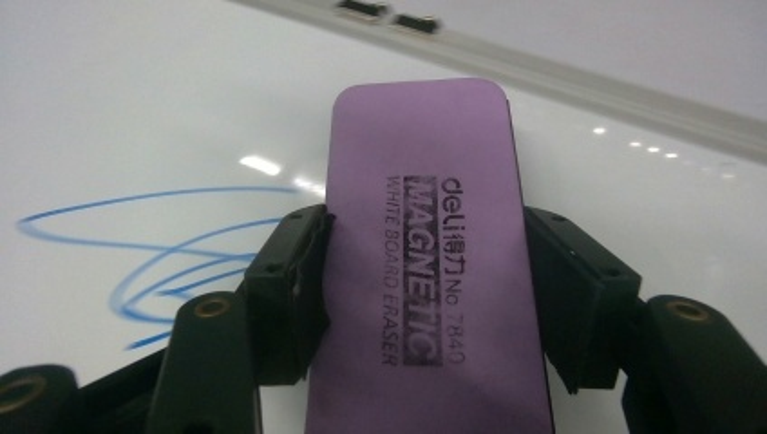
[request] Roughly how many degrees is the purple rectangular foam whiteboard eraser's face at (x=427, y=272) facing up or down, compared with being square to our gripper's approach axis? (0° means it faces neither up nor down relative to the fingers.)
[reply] 38 degrees up
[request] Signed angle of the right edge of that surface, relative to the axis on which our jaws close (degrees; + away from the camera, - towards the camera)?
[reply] -7
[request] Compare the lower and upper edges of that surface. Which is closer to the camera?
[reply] the lower edge
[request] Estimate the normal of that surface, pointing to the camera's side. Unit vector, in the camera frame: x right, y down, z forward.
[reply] x=-0.11, y=-0.34, z=-0.94
